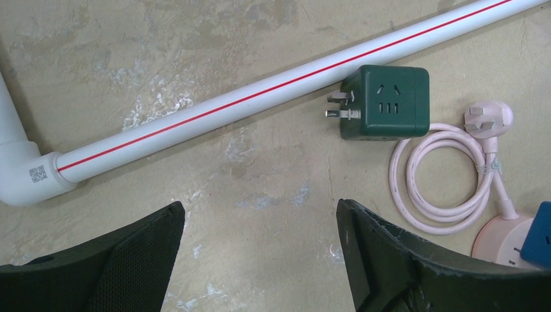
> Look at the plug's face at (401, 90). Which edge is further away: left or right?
Right.
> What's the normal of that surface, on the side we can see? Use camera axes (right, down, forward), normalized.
[0.09, -0.02, -1.00]
